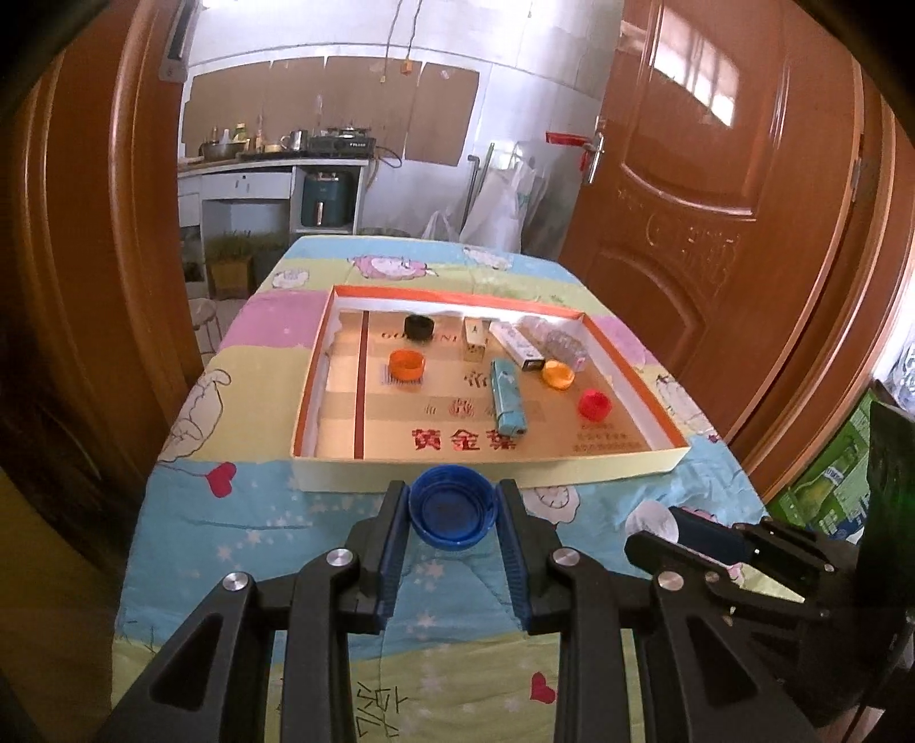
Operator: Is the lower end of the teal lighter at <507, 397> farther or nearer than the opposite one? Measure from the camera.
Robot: Nearer.
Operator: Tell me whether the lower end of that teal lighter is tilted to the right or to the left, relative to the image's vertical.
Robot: Right.
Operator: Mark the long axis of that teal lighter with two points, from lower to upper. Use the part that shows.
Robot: <513, 436> and <500, 357>
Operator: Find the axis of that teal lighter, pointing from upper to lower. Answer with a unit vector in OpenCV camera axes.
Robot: (0.02, 0.64, -0.77)
